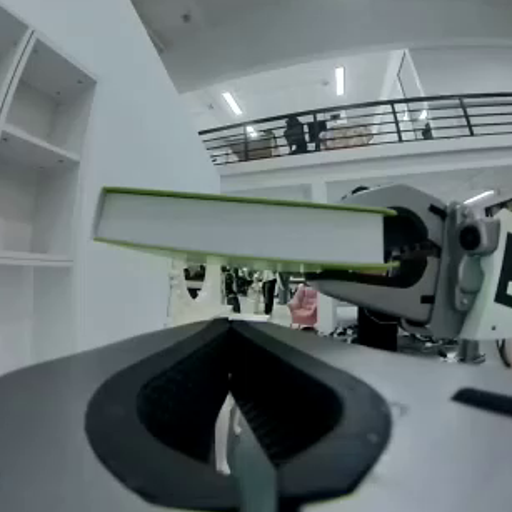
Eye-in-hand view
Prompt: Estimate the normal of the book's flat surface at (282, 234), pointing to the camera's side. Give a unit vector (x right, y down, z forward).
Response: [0.10, -0.05, -0.99]

